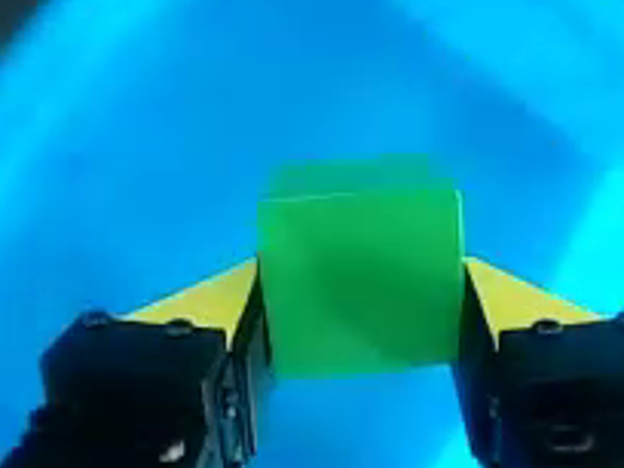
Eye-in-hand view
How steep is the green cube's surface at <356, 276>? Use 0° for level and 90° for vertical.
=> 16°
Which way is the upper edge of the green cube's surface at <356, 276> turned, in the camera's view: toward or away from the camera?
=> Toward
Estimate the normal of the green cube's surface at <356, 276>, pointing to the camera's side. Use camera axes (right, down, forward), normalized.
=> [0.00, 0.30, -0.95]
